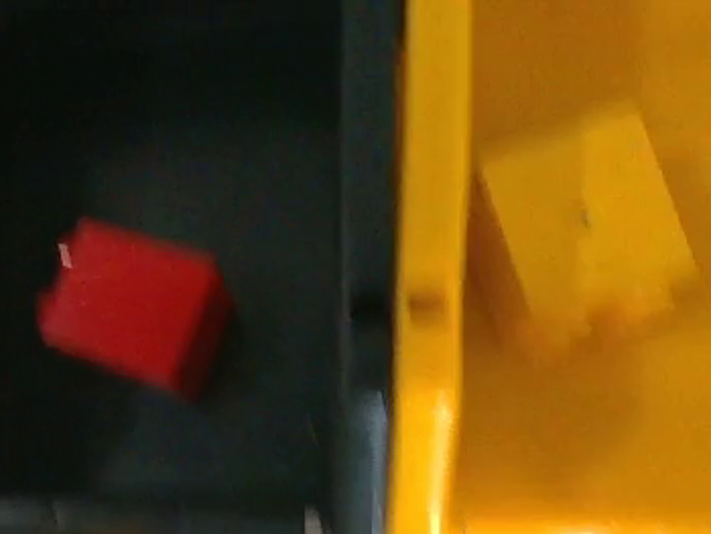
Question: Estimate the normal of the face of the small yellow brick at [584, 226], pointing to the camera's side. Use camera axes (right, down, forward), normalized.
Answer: x=0.00, y=-0.30, z=-0.95

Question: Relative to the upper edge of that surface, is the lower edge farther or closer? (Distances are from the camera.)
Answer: closer

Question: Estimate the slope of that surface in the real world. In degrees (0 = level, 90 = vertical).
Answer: 1 deg

